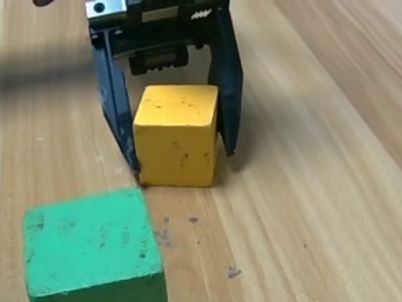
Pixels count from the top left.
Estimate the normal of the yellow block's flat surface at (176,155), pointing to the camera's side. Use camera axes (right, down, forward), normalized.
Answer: x=-0.16, y=0.53, z=-0.84
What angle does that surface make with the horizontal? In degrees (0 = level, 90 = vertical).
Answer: 88 deg
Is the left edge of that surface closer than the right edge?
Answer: no
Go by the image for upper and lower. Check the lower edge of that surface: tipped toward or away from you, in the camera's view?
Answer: away from me
